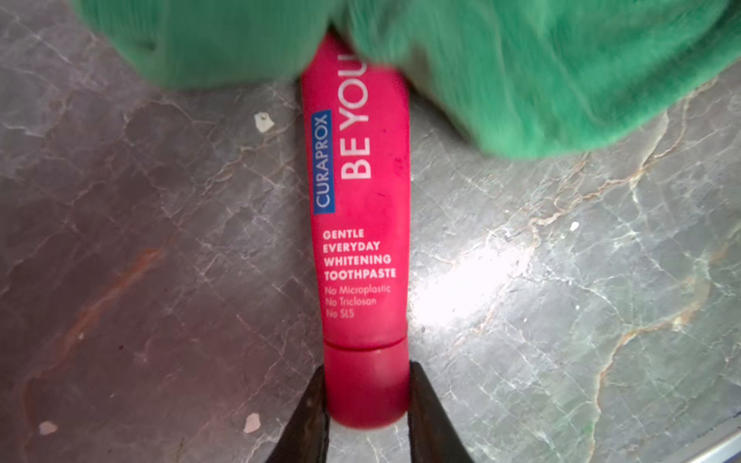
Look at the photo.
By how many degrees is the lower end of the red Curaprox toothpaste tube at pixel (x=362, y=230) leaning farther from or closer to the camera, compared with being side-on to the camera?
6 degrees closer
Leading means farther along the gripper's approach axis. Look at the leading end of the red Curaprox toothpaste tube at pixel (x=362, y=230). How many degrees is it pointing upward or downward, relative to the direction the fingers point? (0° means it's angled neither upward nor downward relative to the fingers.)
59 degrees up
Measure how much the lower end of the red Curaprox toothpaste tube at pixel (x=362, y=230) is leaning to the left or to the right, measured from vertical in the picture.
3 degrees right
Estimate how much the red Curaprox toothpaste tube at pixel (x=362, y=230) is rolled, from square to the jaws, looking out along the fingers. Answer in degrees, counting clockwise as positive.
-3
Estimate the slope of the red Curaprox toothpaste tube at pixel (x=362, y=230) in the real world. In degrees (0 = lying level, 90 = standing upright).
9 degrees
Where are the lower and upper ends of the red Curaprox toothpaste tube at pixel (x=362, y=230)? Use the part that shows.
(x=370, y=427) and (x=353, y=33)
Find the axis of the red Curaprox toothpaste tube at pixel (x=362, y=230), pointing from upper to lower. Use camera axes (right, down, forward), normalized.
x=0.05, y=1.00, z=-0.07
